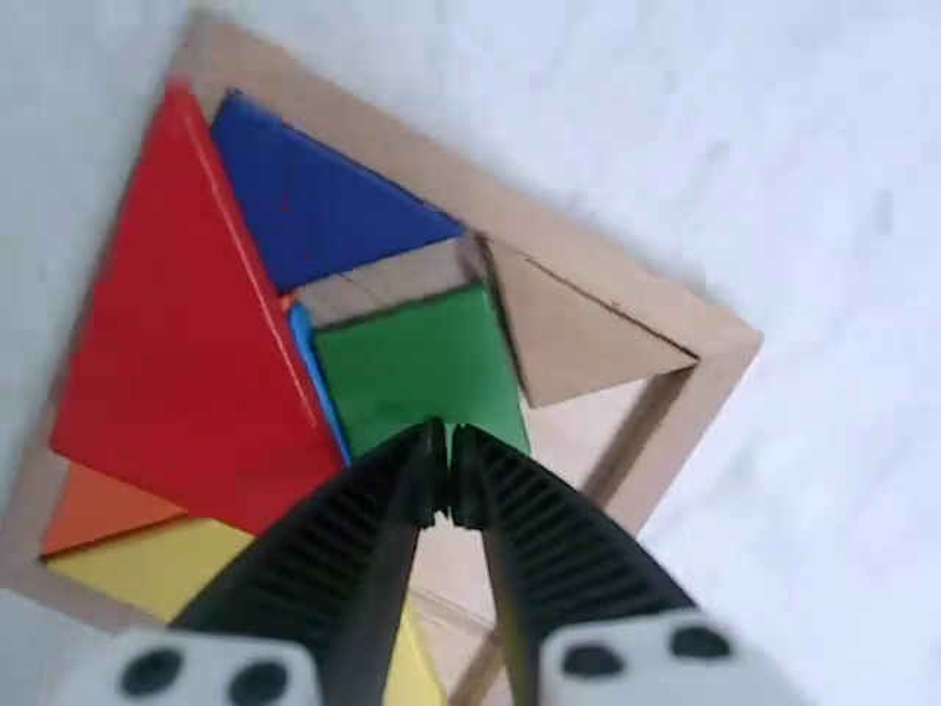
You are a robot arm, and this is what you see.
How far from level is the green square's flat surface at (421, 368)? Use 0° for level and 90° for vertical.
2 deg
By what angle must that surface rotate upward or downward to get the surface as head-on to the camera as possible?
Turn it upward by 18 deg
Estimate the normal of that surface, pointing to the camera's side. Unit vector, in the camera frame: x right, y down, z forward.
[0.00, 0.28, -0.96]
